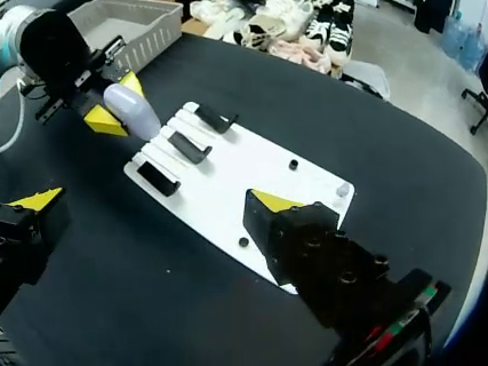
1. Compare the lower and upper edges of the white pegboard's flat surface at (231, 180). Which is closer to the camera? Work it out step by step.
Normal (right, down, forward): x=0.05, y=-0.39, z=-0.92
Result: lower
